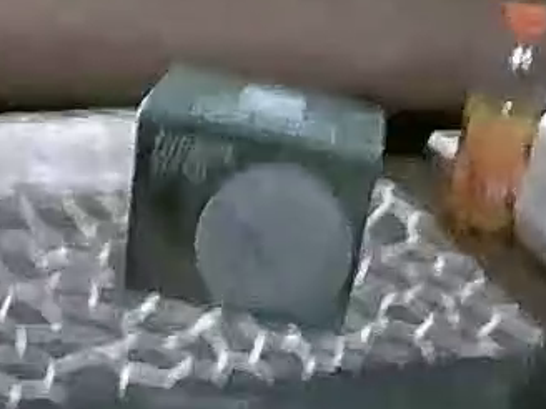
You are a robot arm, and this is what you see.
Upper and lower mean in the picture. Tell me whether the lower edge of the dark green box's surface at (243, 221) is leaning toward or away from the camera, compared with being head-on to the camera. away
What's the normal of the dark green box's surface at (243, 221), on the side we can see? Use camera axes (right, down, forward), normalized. [-0.09, 0.32, -0.94]
